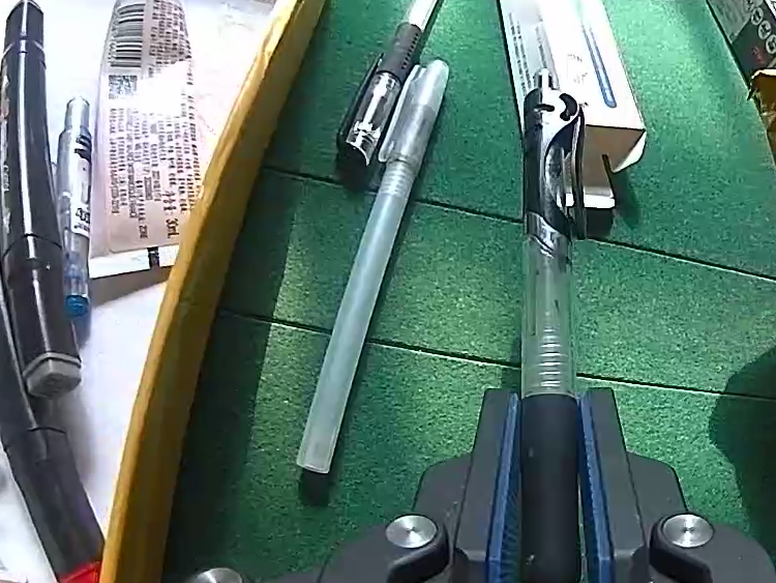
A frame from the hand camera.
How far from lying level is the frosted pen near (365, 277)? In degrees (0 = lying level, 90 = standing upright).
1 degree
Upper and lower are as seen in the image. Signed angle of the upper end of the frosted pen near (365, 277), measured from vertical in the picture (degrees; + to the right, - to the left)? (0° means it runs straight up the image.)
16
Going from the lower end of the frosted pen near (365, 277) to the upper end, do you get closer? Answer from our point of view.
nope
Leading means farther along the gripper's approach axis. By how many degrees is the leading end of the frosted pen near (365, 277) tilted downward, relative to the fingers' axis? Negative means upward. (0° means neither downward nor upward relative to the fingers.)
-42
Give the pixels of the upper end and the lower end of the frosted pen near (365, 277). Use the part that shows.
(436, 59) and (308, 499)
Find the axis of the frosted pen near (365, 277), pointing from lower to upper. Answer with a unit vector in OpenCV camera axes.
x=0.24, y=-0.87, z=0.42
